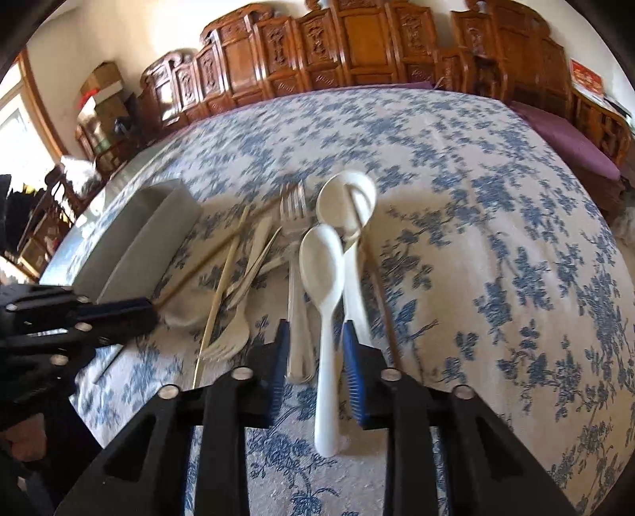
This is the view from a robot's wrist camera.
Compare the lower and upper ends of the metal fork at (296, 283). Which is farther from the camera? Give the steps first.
Ends: lower (301, 383); upper (294, 183)
Axis, upper to lower (right, down, forward): (0.08, 0.76, -0.64)
Result: upper
